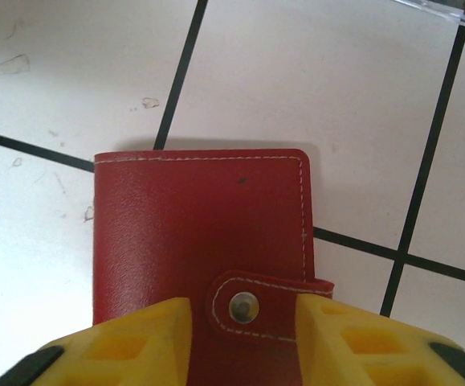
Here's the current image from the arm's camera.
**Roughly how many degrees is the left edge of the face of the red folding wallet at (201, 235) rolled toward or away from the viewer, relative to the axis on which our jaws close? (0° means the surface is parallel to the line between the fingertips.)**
toward by 2 degrees

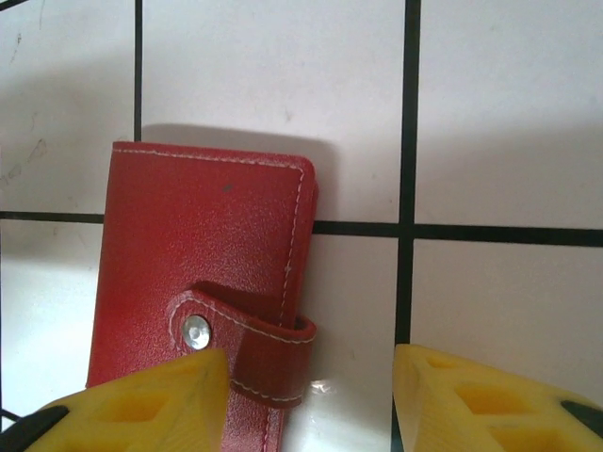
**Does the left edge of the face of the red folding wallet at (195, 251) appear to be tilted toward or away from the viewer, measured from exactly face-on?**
away

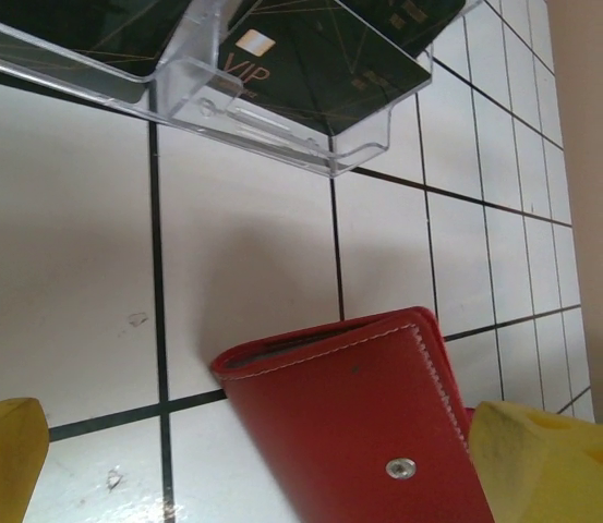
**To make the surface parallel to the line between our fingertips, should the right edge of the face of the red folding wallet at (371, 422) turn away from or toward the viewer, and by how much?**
turn it away from the viewer by 13 degrees

